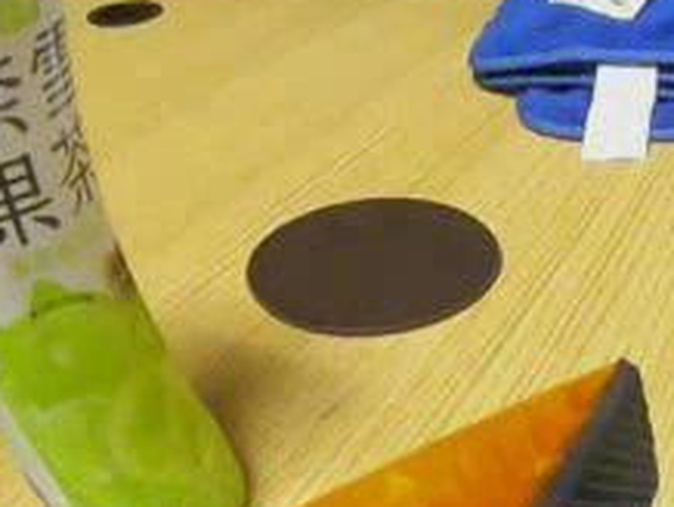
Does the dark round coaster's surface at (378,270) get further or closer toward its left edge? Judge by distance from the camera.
Further.

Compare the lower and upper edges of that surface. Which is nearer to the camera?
Lower.

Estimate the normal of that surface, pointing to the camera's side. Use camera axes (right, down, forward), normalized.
(-0.16, -0.84, -0.52)

